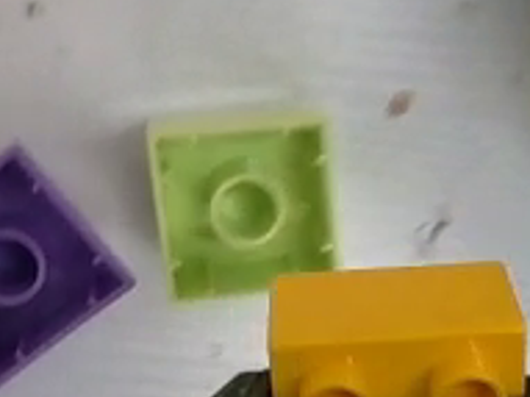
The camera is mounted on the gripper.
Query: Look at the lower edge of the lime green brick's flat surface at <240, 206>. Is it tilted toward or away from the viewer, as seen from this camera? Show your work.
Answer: Normal (right, down, forward): x=0.09, y=0.24, z=-0.97
Result: away
